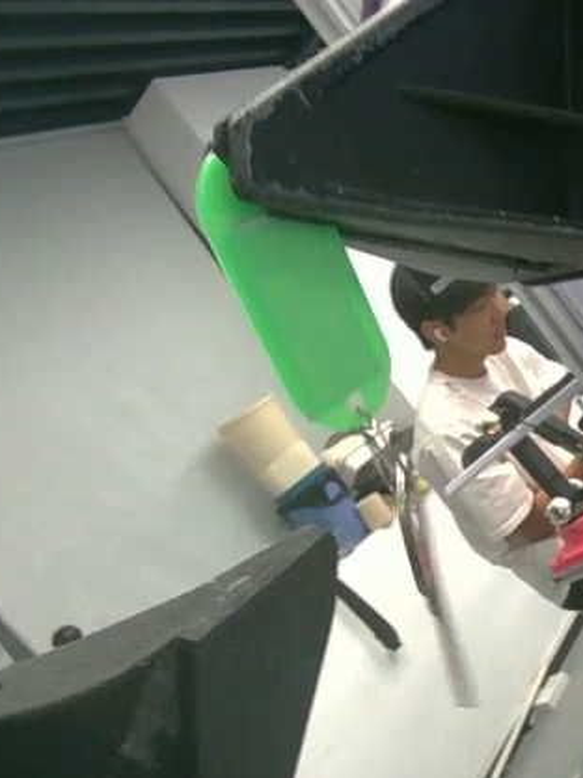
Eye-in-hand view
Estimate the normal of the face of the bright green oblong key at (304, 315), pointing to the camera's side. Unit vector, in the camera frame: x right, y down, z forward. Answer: (0.40, -0.06, -0.91)
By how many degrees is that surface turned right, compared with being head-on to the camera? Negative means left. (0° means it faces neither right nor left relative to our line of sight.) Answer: 25
